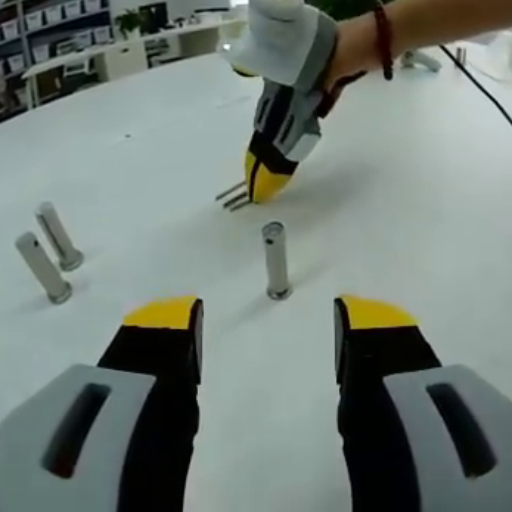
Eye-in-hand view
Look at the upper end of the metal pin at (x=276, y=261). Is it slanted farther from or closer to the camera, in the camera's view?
Closer.
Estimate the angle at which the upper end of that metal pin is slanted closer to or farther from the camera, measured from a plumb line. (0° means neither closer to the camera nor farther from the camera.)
Farther by 1°.
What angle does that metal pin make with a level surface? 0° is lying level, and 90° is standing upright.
89°.
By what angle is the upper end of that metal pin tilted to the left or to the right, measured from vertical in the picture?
Left by 5°.
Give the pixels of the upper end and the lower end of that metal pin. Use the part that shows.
(x=272, y=222) and (x=279, y=300)
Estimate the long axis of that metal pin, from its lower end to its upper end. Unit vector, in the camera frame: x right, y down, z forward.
x=-0.10, y=-0.69, z=-0.71
